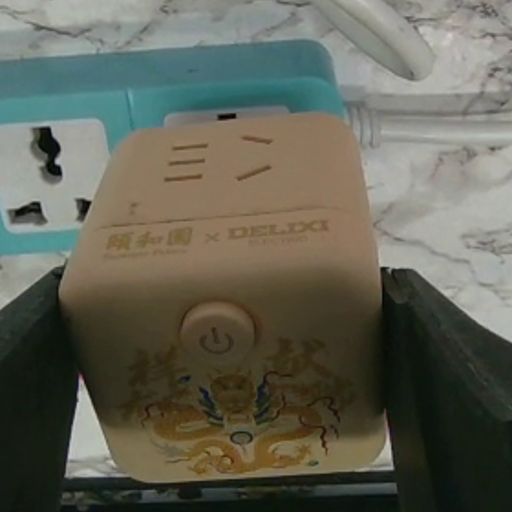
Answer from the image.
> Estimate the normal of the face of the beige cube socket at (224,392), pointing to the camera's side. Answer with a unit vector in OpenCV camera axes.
[-0.03, 0.54, -0.84]
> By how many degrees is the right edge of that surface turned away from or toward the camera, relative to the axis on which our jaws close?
0 degrees
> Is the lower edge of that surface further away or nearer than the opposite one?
further away
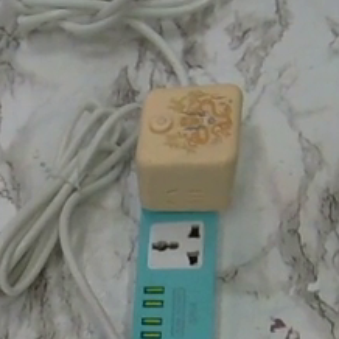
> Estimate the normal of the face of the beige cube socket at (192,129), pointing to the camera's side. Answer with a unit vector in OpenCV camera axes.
[-0.05, -0.53, -0.84]
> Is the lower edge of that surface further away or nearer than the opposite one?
nearer
